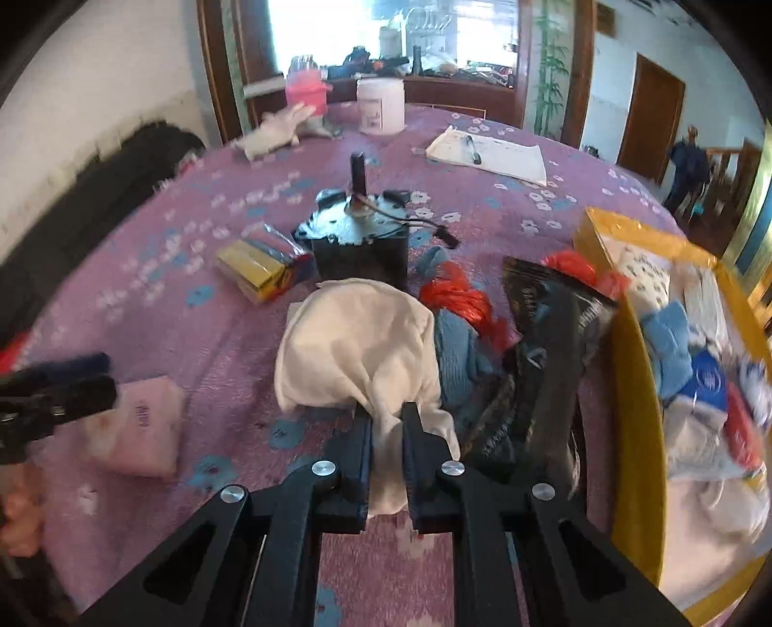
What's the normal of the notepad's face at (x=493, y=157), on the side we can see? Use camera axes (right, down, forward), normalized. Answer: x=-0.03, y=-0.64, z=-0.77
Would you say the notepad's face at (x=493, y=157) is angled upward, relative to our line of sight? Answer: Yes.
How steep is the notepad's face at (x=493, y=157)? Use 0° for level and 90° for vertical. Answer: 2°.
